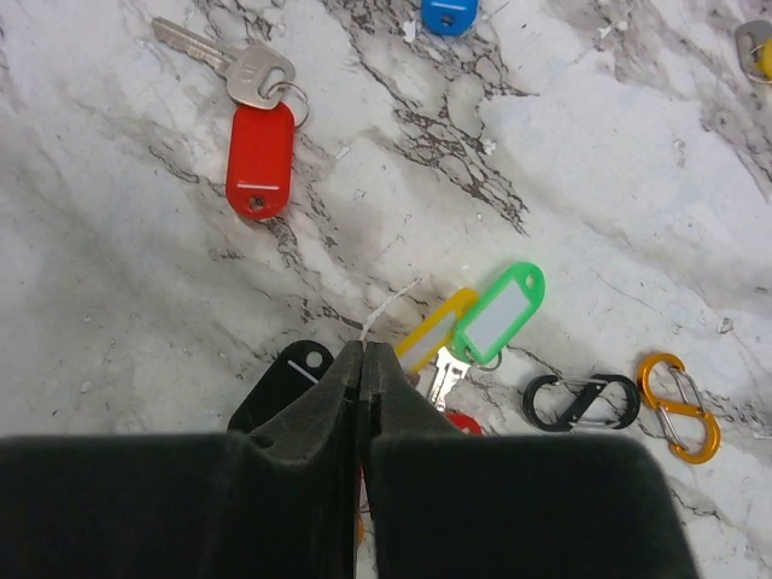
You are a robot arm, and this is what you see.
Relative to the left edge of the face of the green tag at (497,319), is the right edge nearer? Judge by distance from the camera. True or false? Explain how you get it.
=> Normal (right, down, forward): (0.43, 0.02, -0.90)
Result: False.
